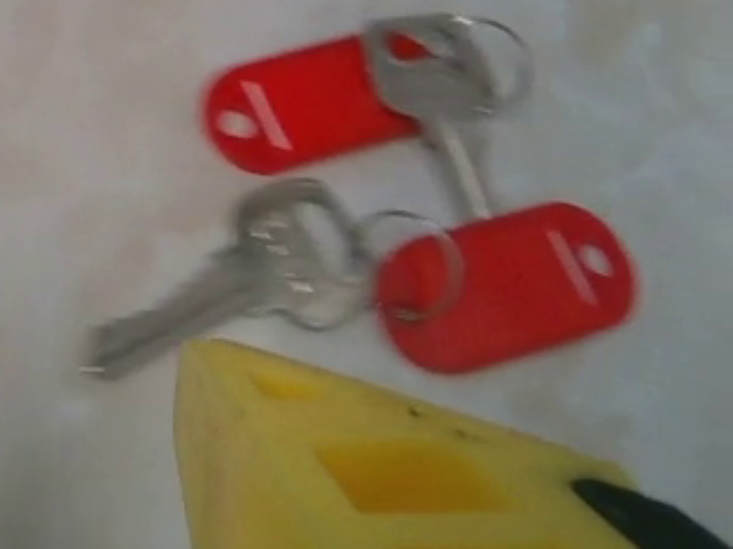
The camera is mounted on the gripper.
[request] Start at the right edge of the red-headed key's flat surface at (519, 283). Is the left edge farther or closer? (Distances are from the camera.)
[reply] closer
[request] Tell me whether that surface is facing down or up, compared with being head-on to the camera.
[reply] up
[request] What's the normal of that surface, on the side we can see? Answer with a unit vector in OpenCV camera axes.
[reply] [0.42, -0.26, -0.87]
